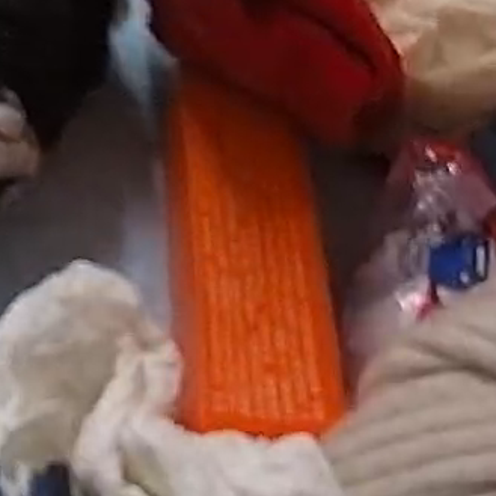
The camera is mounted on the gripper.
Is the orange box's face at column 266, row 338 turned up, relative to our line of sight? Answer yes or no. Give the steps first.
Normal (right, down, forward): [0.27, -0.63, -0.72]
Result: yes
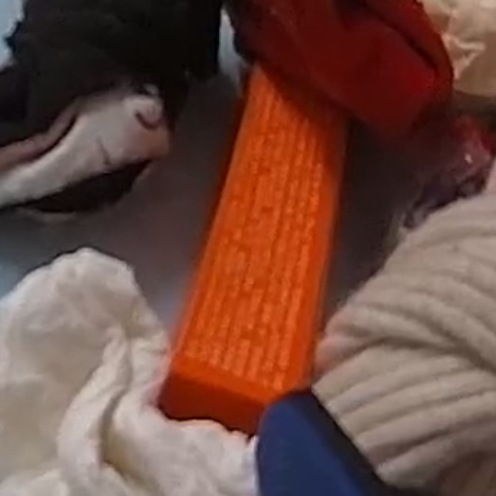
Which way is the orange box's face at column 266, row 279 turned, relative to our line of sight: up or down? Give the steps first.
Normal (right, down, forward): [0.29, -0.60, -0.75]
Result: up
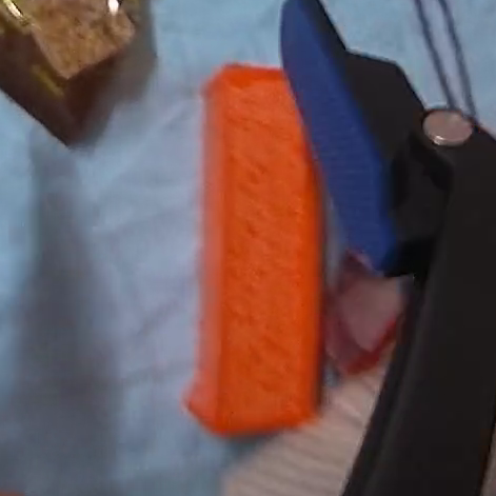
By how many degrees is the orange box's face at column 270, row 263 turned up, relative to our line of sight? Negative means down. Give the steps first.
Normal (right, down, forward): [0.26, 0.10, -0.96]
Result: -7
